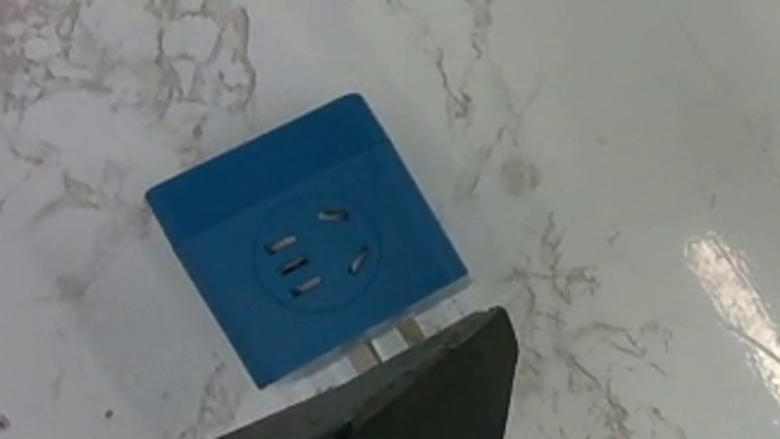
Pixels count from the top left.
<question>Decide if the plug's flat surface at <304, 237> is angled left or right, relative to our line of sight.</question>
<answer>Left</answer>
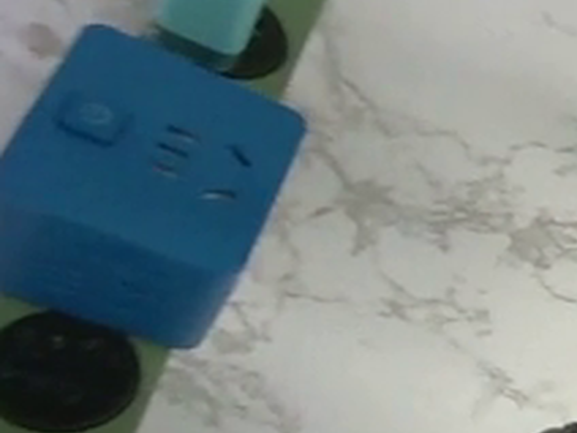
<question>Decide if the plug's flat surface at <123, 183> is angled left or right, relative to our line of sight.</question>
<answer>Right</answer>
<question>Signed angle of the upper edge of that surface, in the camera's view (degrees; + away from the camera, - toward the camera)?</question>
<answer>28</answer>
